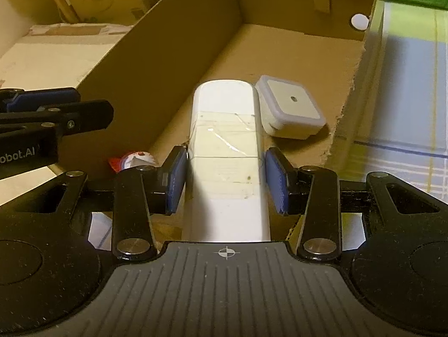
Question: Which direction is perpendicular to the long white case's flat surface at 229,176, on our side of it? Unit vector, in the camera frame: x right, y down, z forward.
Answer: (0.00, -0.43, -0.90)

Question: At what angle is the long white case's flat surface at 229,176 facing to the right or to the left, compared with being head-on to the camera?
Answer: Right by 1 deg.

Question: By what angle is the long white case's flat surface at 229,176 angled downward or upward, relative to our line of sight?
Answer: Up by 24 deg.

